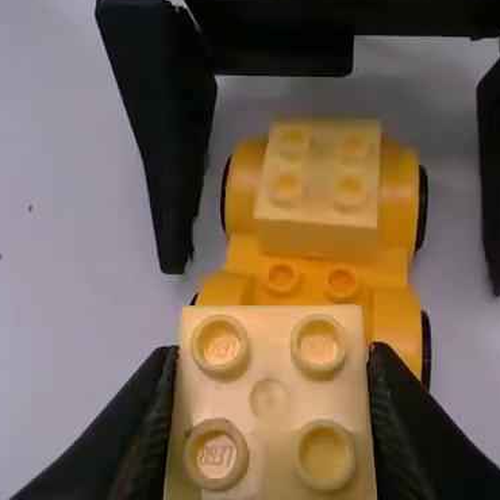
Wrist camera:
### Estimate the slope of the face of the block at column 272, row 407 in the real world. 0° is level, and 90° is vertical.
8°

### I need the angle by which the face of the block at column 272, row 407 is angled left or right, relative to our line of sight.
2° left

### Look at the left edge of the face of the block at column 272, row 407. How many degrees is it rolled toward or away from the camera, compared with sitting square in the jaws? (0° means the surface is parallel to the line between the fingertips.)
2° away from the camera

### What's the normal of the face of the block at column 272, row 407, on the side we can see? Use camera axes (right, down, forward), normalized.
(-0.08, -0.37, -0.92)

